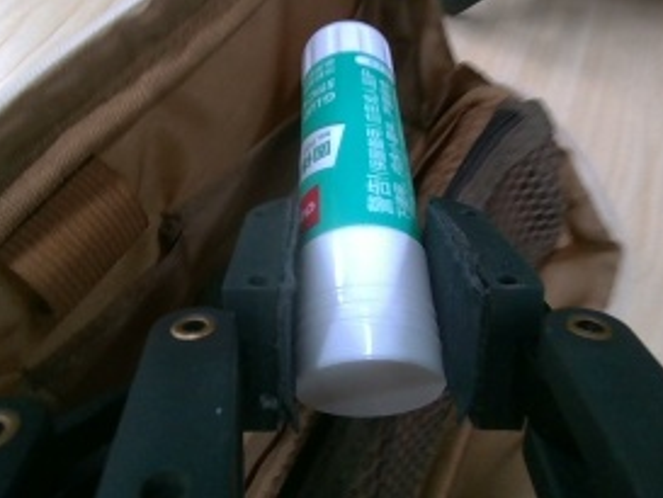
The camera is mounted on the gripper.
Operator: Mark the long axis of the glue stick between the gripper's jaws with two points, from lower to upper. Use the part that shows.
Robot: 366,416 and 349,20
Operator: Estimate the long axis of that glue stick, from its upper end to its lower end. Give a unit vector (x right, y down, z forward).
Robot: [0.01, 0.87, -0.49]
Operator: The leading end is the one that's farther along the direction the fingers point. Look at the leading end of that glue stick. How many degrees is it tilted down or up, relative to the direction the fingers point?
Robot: 39 degrees up
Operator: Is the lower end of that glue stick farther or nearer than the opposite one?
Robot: nearer
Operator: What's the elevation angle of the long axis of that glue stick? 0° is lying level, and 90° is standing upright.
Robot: 1 degree
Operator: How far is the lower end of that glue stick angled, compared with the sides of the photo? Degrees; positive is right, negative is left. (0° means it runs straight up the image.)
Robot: 2
